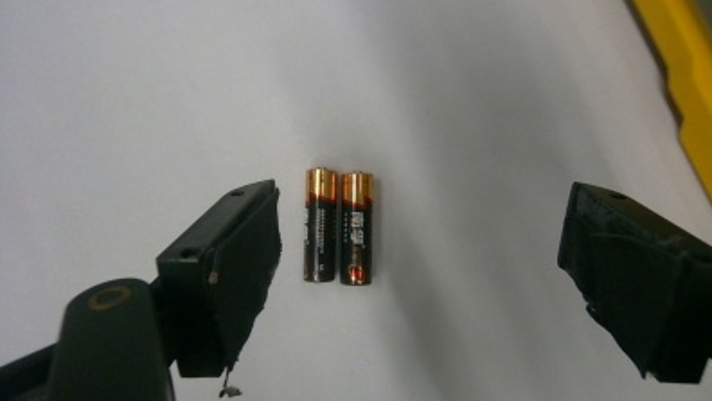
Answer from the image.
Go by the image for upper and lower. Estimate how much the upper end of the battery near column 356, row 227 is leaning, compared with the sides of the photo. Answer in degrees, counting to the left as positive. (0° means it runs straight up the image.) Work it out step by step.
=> Ends: upper column 359, row 171; lower column 354, row 285
Result: -2
